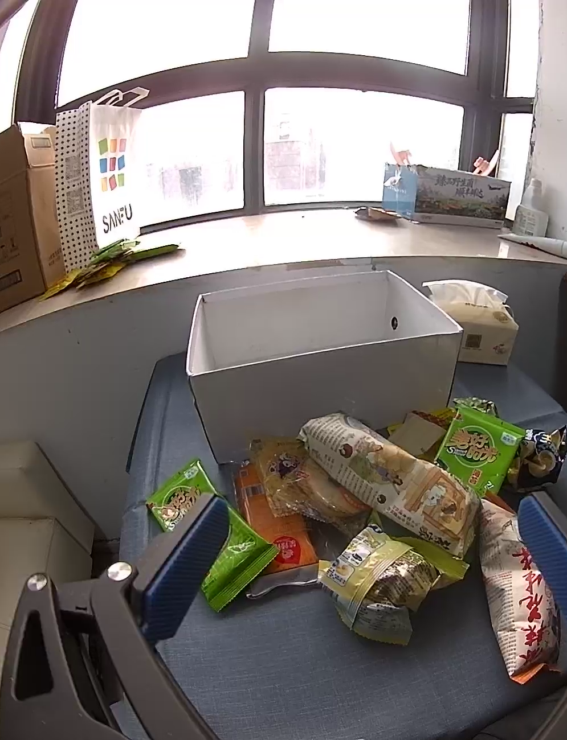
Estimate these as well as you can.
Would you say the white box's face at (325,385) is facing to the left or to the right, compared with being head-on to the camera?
Right
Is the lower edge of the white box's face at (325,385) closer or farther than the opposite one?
Farther
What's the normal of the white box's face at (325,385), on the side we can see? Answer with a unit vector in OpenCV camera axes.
x=0.17, y=0.53, z=-0.83
